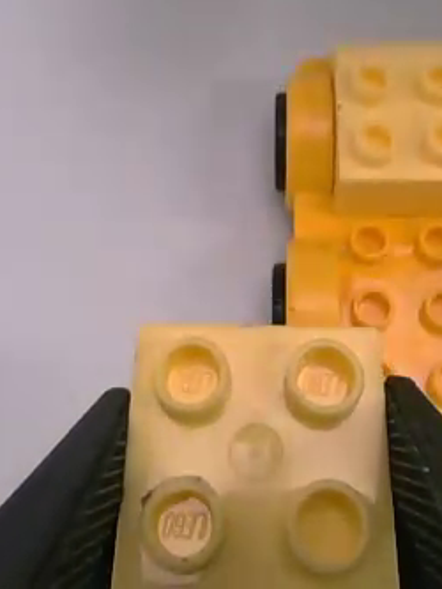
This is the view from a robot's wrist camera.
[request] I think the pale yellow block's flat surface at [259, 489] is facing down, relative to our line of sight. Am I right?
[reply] No.
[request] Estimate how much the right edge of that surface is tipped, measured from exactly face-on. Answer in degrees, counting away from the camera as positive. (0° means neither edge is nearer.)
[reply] -2
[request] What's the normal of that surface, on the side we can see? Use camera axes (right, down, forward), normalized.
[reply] (-0.08, -0.39, -0.92)
